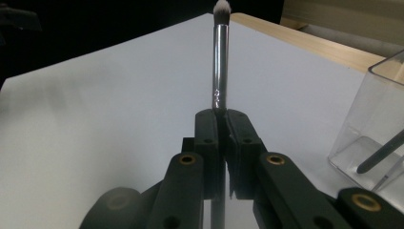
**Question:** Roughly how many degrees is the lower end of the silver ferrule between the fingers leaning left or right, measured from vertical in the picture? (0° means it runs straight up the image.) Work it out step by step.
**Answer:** Ends: lower (220, 108); upper (221, 25)
Result: 1° left

